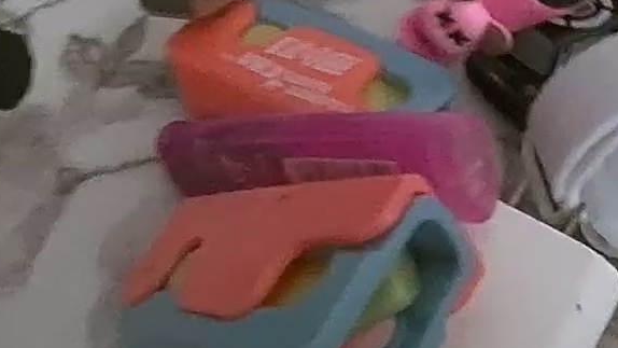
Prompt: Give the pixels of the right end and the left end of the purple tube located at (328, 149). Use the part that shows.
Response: (502, 151) and (156, 159)

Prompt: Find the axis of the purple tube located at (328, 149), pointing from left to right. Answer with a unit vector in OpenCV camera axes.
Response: x=0.72, y=0.01, z=-0.70

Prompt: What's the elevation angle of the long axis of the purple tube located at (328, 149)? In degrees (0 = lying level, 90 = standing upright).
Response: 26°

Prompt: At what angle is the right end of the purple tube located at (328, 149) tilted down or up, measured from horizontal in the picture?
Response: 1° up

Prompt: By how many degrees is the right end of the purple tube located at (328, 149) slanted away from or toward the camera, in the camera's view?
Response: 46° toward

